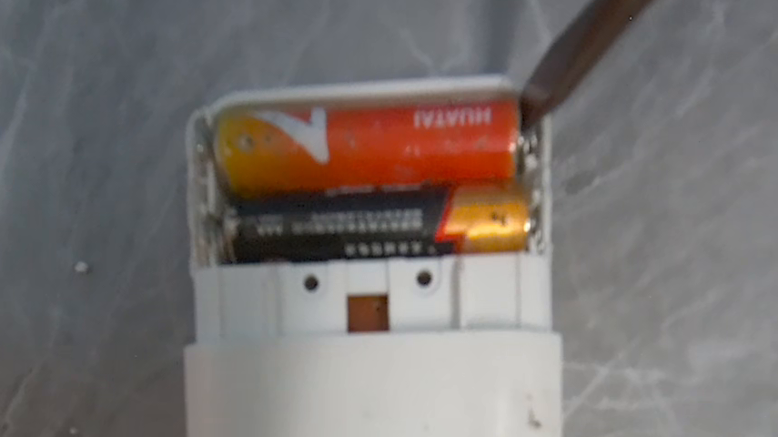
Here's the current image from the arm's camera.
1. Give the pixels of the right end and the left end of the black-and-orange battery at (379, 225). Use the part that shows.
(532, 217) and (227, 233)
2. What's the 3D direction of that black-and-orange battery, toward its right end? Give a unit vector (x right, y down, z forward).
(1.00, -0.05, -0.07)
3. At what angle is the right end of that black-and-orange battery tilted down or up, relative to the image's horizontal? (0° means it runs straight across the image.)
3 degrees up.
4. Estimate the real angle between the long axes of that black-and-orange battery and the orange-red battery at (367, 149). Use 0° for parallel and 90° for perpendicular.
1 degree.
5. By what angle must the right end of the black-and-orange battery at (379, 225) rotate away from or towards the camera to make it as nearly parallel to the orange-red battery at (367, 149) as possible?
Turn it 1 degree away from the camera.
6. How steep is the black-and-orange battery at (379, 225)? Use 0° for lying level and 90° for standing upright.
11 degrees.
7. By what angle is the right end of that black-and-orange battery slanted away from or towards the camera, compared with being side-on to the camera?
5 degrees towards the camera.
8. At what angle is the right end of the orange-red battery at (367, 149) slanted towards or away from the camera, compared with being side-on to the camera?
4 degrees towards the camera.
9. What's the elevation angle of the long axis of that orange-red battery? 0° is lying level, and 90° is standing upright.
12 degrees.
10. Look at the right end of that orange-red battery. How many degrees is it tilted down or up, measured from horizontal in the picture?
3 degrees up.
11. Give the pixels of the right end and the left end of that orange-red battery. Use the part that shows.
(518, 140) and (216, 158)
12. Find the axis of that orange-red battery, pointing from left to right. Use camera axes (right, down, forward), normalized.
(1.00, -0.05, -0.04)
